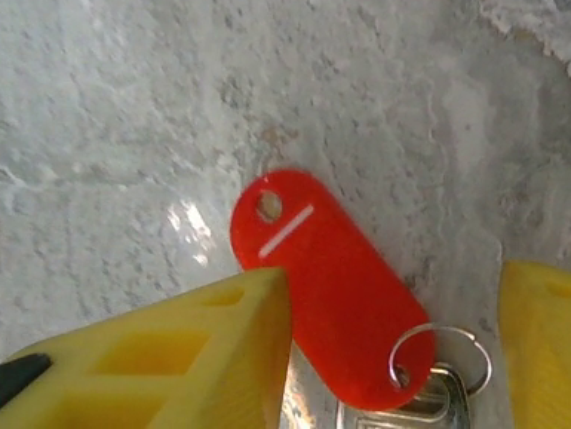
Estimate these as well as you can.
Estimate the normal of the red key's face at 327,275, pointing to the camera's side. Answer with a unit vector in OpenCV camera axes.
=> [-0.34, -0.06, -0.94]
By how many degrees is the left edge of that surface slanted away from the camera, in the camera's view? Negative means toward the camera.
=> 16
